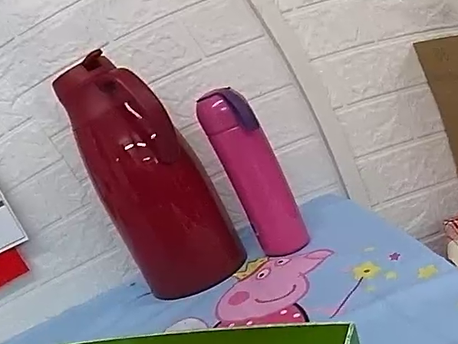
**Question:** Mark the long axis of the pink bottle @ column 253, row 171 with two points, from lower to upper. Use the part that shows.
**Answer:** column 290, row 254 and column 210, row 91

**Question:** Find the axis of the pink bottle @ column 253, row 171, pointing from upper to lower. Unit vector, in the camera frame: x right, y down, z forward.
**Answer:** [0.41, 0.88, 0.22]

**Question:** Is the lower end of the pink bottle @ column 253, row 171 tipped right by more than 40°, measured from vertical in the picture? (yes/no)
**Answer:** No

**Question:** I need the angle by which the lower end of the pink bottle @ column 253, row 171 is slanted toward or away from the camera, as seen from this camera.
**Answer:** 14° away

